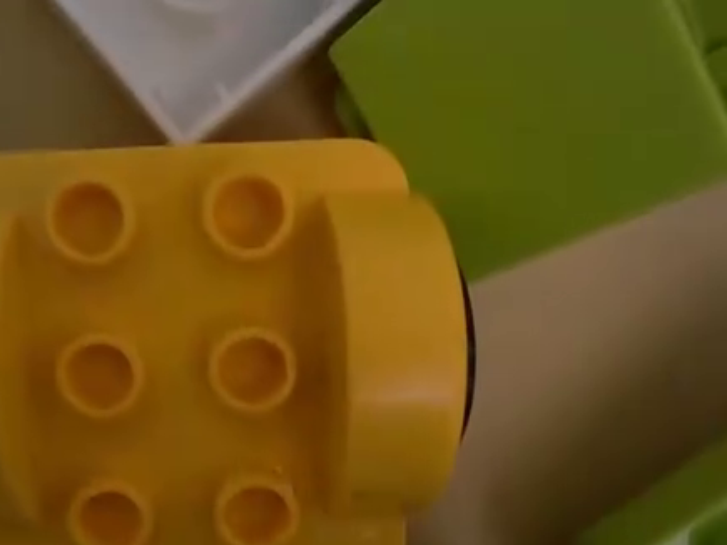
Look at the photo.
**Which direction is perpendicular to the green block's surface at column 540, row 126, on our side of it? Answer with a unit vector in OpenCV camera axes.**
x=-0.45, y=0.34, z=-0.83

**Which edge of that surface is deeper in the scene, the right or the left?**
the left edge

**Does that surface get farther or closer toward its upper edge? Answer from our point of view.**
closer

